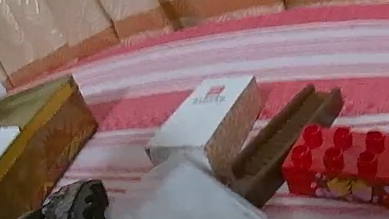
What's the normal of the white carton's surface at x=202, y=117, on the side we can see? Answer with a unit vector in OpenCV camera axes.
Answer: [-0.34, -0.82, -0.46]
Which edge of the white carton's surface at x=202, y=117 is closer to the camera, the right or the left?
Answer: Right
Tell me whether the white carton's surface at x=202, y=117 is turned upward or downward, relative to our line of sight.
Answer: Up
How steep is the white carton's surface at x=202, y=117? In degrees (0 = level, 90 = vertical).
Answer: 1 degree
